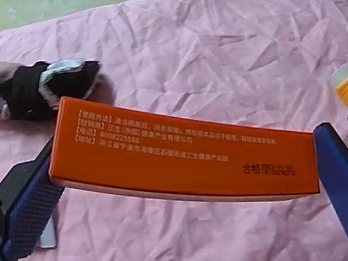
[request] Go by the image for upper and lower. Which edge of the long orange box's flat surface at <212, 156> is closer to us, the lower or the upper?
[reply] Lower
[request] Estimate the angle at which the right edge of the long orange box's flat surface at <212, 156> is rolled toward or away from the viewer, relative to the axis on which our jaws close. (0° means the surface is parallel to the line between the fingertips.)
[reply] 19 degrees away
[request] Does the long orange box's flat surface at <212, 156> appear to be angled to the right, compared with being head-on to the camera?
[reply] Yes
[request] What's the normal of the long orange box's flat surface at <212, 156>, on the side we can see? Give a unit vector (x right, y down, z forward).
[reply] (0.29, -0.24, -0.93)
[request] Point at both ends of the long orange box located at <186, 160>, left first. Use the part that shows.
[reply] <53, 139> and <321, 167>
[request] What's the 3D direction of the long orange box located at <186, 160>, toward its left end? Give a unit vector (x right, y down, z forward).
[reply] (-0.96, -0.14, -0.25)
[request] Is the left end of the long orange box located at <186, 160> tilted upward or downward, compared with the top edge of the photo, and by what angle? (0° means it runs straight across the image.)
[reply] 6 degrees up
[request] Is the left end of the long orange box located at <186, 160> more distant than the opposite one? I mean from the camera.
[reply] No
